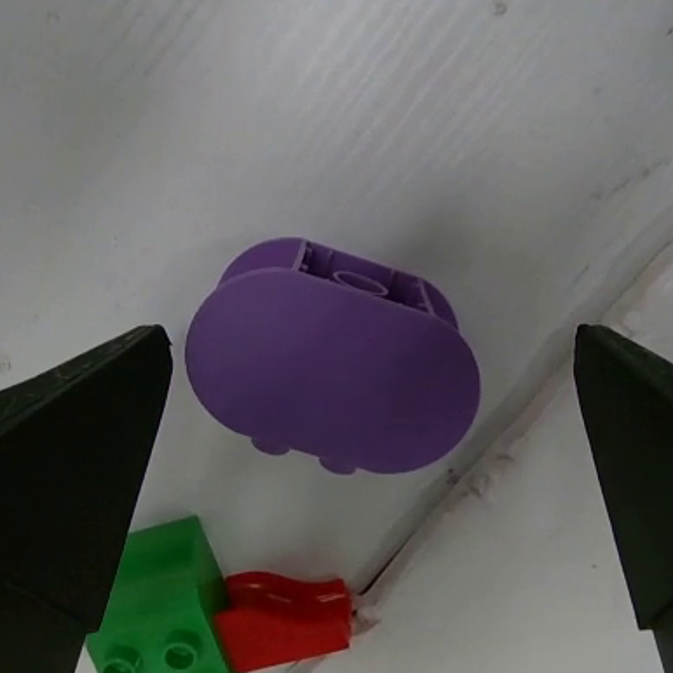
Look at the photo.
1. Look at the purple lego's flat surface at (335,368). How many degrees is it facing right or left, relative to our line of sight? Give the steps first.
Normal (right, down, forward): x=-0.01, y=0.35, z=-0.94
Result: 1° left
